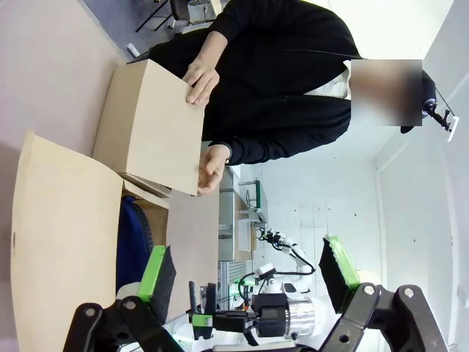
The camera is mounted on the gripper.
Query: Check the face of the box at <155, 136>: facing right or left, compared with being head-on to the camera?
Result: Right
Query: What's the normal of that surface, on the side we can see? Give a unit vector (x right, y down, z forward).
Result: [0.97, -0.07, -0.25]
